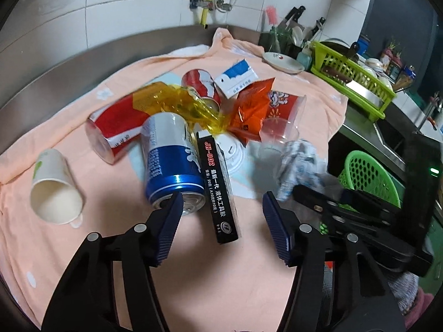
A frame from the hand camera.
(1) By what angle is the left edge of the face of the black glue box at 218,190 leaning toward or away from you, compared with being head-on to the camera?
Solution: 0°
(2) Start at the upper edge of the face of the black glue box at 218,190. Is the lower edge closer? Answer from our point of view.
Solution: yes
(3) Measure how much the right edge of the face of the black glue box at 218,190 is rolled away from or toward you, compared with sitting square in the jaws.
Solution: 0°
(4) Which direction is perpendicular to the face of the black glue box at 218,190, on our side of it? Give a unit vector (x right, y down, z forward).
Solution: (0.01, -0.41, -0.91)
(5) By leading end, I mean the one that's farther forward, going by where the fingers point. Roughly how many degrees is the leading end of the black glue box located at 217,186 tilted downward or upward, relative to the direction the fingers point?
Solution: up by 46°
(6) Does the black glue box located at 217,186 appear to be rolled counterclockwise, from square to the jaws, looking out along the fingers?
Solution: yes
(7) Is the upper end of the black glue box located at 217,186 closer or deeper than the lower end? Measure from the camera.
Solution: deeper
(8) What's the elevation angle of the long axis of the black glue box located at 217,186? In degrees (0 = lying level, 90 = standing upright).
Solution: 10°
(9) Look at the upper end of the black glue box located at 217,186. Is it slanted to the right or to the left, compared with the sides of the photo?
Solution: left
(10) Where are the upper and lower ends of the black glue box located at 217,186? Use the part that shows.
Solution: 203,130 and 232,241
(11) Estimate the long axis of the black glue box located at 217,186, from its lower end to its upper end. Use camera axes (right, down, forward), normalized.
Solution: (-0.24, -0.89, 0.39)
